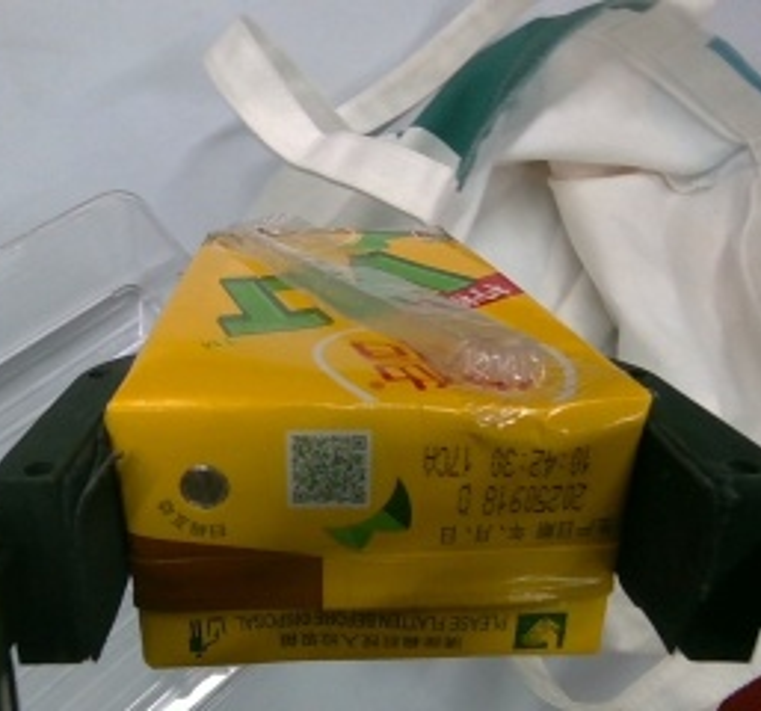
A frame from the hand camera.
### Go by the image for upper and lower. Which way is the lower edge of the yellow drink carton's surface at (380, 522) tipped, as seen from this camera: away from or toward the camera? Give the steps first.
Normal (right, down, forward): x=0.10, y=0.41, z=-0.91
Result: Away.

